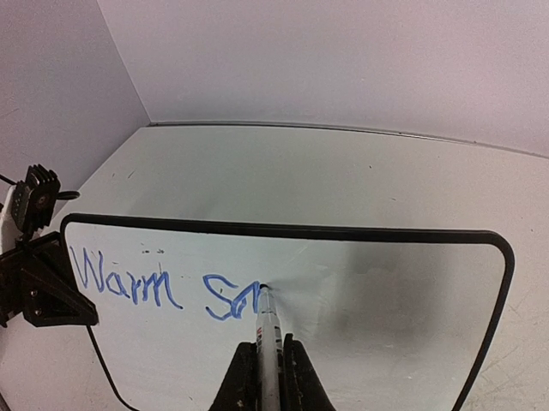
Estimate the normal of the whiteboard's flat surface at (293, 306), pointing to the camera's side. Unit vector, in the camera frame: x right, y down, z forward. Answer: (-0.24, 0.20, -0.95)
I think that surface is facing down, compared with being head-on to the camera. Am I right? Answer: Yes.
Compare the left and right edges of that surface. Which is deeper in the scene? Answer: The left edge.
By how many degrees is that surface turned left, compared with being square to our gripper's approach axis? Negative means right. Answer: 16
